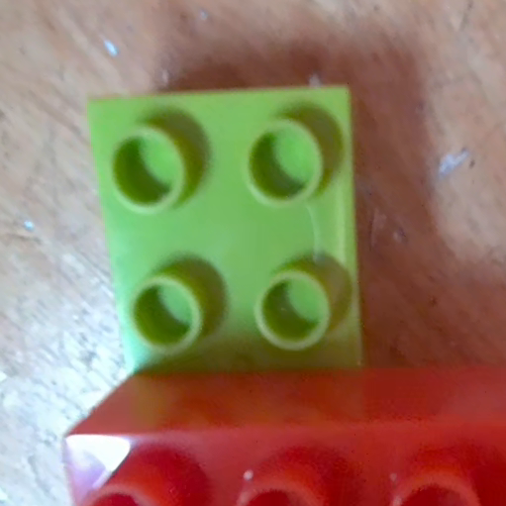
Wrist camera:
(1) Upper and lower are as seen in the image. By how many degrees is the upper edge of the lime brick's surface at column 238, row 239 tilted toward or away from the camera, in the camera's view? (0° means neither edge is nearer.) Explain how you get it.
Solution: Normal (right, down, forward): [-0.19, 0.10, -0.98]
Result: 5 degrees toward.
